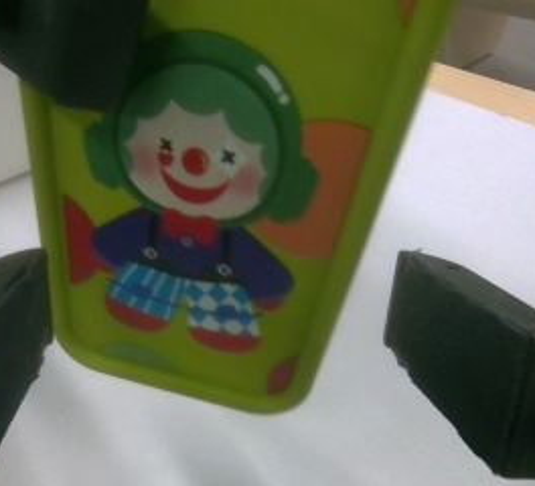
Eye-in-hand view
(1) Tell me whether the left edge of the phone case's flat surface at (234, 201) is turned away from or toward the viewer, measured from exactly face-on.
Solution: Away from the viewer
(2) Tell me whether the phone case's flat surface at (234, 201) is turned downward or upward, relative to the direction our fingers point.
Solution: Downward
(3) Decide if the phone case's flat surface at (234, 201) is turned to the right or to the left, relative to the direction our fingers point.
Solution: To the left
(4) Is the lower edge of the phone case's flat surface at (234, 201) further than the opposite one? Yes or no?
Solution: Yes
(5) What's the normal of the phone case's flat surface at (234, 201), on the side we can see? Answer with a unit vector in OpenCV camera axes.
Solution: x=-0.10, y=0.51, z=-0.86
